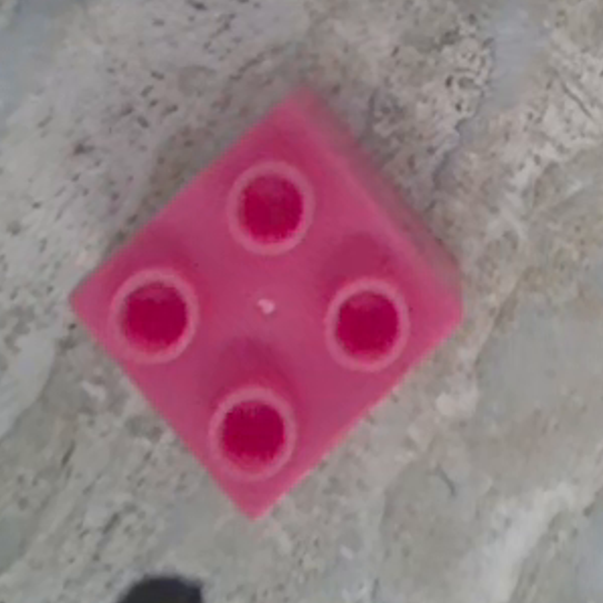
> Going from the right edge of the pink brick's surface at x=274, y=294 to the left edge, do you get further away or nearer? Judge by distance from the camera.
Further away.
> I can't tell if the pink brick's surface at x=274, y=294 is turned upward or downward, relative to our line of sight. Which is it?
Downward.
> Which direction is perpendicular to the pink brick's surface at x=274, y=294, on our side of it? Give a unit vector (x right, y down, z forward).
x=-0.13, y=0.26, z=-0.96
